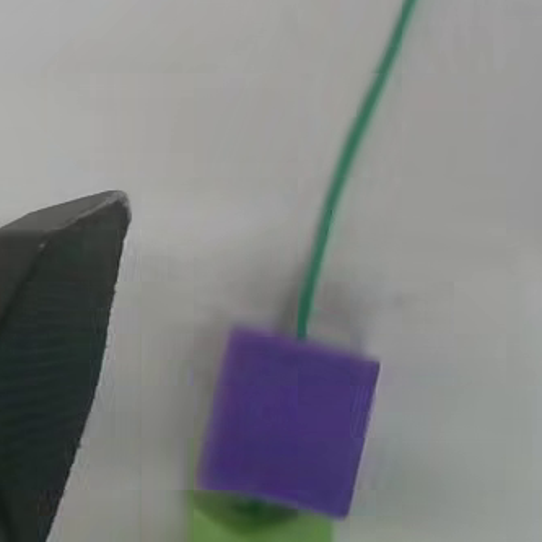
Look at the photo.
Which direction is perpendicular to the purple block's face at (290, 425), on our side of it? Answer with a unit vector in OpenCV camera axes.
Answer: [-0.09, -0.14, -0.99]
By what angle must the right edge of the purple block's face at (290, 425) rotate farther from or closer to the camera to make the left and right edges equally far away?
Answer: Turn it 3° farther from the camera.
